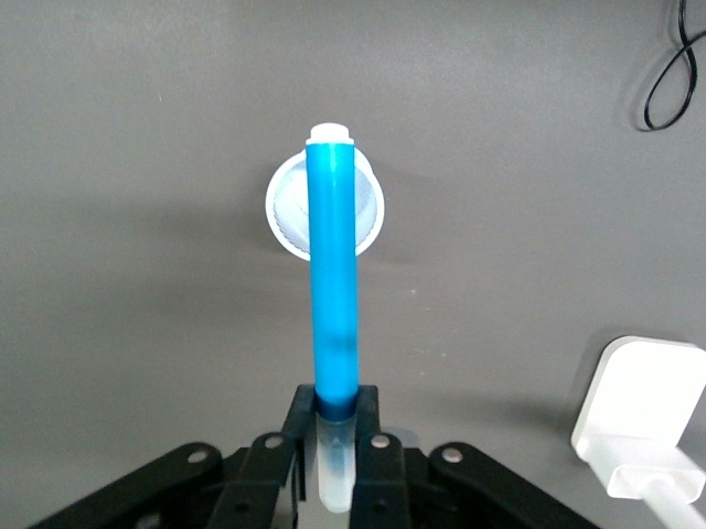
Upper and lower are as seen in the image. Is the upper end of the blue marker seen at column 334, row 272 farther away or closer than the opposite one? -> Closer
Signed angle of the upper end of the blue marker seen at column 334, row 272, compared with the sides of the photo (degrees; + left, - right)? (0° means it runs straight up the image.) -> 2
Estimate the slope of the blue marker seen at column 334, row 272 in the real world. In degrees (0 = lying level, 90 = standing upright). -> 6°
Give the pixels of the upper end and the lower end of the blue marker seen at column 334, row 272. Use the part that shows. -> column 329, row 123 and column 339, row 421
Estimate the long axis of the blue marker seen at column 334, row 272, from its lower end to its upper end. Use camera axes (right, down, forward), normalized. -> (-0.02, -0.97, -0.23)
